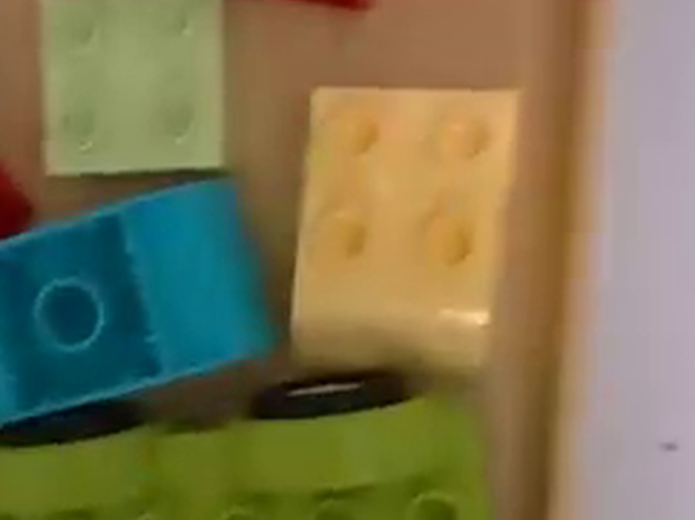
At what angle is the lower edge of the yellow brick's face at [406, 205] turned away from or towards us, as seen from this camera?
Towards us by 4°.
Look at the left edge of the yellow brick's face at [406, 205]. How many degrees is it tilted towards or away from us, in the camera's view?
Away from us by 3°.
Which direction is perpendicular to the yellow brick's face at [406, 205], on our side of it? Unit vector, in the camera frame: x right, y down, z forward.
(-0.10, -0.03, -0.99)
